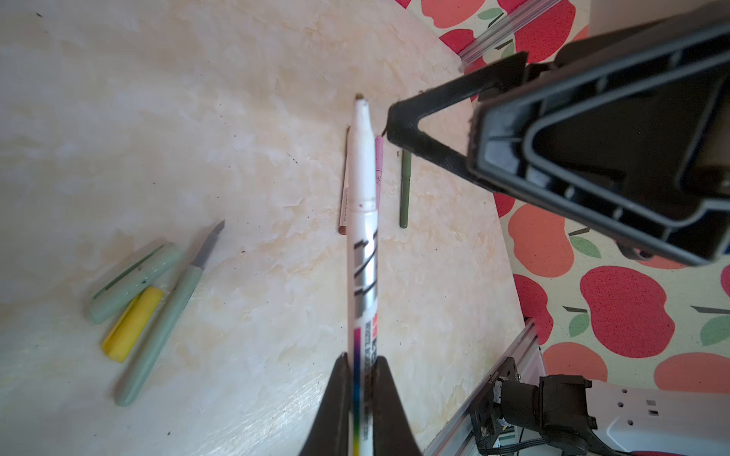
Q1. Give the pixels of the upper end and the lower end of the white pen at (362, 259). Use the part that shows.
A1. (361, 94) and (363, 455)

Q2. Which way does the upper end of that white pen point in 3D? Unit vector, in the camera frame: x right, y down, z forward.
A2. (0.00, -0.99, -0.16)

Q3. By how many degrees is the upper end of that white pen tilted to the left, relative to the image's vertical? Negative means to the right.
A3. 0

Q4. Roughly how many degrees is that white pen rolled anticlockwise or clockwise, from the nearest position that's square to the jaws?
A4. 0 deg

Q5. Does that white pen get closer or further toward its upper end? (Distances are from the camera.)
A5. closer

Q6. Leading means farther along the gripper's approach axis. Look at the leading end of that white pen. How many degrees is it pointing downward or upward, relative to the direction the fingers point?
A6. up by 71 deg

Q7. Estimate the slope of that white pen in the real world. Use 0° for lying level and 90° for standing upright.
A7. 18 deg

